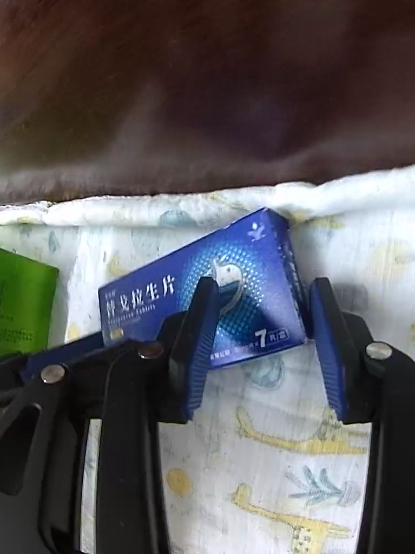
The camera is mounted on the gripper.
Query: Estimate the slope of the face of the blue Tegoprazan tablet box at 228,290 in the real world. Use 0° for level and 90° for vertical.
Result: 4°
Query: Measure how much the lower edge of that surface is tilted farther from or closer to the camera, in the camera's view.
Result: Closer by 4°
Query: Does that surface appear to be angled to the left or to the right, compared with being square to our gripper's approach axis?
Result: Left
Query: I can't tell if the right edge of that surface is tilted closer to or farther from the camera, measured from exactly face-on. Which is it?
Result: Closer
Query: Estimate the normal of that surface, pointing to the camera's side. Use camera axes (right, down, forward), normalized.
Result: x=-0.61, y=-0.09, z=-0.79
